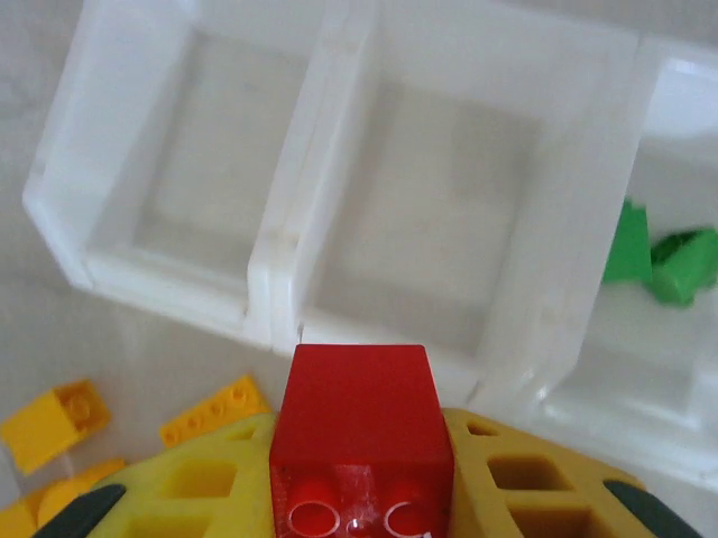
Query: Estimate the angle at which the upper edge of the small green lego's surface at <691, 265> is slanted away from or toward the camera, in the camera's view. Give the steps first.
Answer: Normal (right, down, forward): (-0.01, 0.10, -1.00)
Result: toward the camera by 7°
